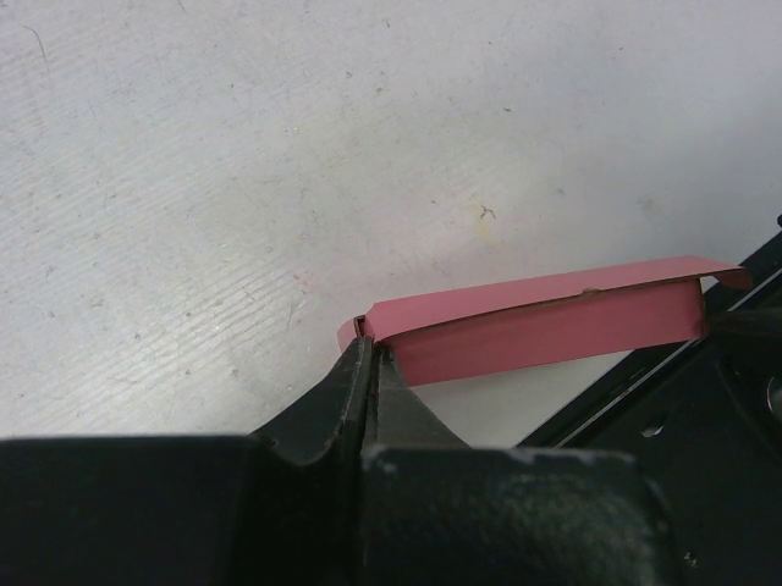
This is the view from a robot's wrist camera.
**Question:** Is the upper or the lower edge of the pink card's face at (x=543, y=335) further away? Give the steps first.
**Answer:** Normal (right, down, forward): x=0.21, y=0.30, z=-0.93
Result: The lower edge.

